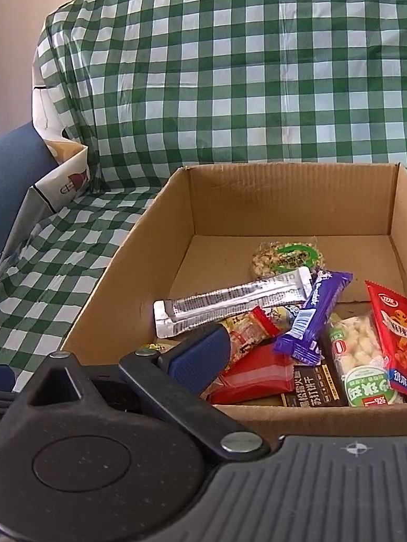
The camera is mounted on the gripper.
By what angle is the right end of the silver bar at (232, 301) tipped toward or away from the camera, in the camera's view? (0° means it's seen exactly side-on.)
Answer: 9 degrees toward the camera
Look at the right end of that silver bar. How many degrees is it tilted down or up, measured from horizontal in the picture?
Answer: 15 degrees up
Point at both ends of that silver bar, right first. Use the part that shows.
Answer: (312, 280) and (153, 322)
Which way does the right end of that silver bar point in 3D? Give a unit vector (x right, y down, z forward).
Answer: (0.94, -0.25, -0.21)
